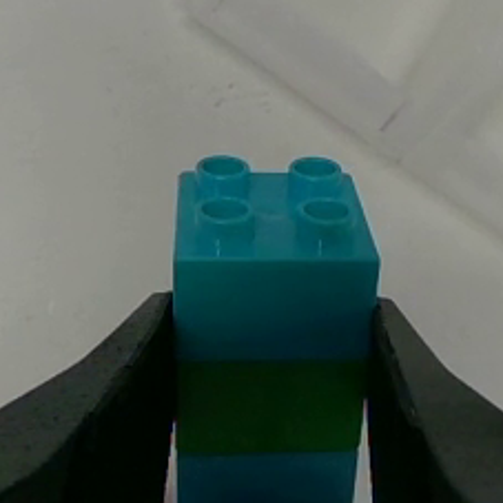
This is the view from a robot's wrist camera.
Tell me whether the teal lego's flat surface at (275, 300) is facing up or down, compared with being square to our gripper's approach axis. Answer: up
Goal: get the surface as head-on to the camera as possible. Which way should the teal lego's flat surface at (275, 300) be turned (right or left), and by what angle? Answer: turn it 4 deg left
